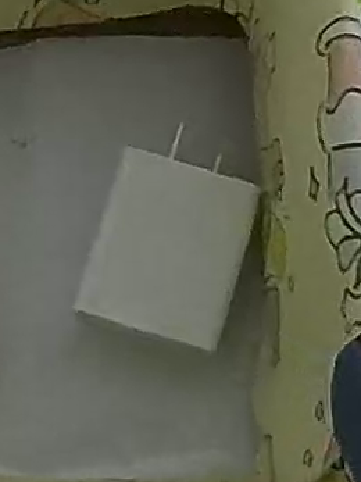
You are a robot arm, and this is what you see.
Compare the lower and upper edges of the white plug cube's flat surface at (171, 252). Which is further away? upper
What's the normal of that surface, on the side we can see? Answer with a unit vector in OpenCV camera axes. (0.05, -0.21, -0.98)
